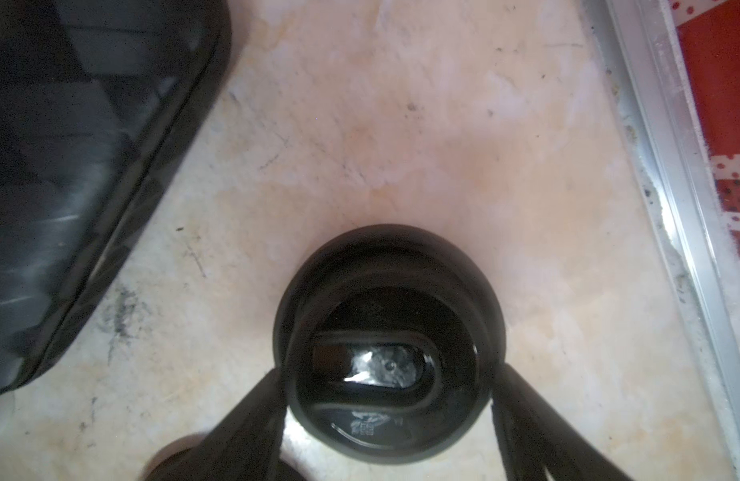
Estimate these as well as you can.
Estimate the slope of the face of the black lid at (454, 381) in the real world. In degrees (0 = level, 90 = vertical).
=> 1°
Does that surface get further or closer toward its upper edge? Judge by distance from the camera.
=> closer
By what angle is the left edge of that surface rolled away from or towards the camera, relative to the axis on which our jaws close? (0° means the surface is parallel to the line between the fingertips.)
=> 1° away
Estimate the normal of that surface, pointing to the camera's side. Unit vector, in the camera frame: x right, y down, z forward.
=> (-0.08, 0.21, -0.97)
